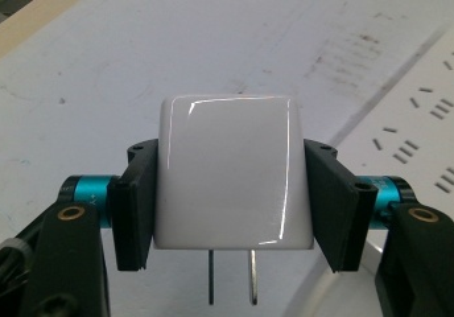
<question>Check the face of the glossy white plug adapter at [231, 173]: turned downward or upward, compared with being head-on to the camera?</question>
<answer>up</answer>
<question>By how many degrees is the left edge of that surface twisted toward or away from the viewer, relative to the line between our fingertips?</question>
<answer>away by 3 degrees</answer>
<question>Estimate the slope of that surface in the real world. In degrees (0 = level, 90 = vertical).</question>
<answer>10 degrees</answer>
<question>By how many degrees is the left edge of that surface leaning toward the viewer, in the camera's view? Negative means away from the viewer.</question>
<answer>3</answer>
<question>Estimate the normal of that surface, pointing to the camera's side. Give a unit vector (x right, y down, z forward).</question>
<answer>x=0.03, y=-0.27, z=-0.96</answer>
